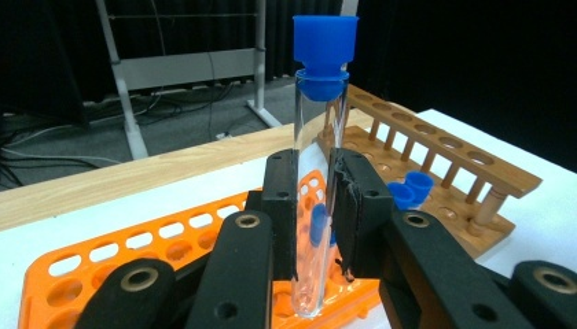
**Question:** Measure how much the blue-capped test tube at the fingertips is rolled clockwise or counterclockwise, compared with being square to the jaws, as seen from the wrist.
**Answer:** 0 deg.

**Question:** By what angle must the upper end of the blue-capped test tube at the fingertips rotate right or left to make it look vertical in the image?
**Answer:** Turn it left by 3 deg.

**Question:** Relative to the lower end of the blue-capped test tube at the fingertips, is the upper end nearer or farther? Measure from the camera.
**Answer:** Nearer.

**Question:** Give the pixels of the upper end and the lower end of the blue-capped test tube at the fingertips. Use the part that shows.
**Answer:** <324, 16> and <310, 317>

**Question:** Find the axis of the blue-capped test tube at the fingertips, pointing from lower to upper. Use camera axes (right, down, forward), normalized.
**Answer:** [0.00, -0.90, -0.44]

